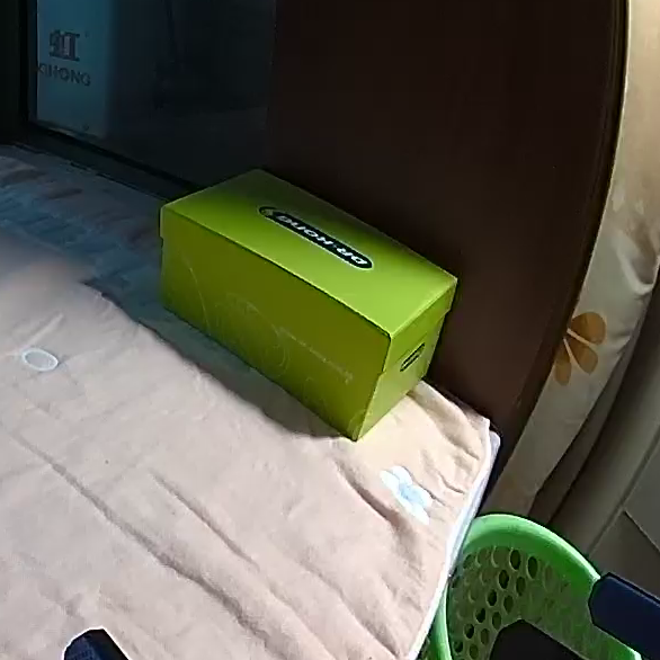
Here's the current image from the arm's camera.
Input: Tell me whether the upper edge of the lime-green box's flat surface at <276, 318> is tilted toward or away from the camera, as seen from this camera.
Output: Toward
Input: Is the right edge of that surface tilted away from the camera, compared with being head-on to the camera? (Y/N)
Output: N
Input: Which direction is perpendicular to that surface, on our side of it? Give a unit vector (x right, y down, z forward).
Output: [-0.51, 0.32, -0.80]
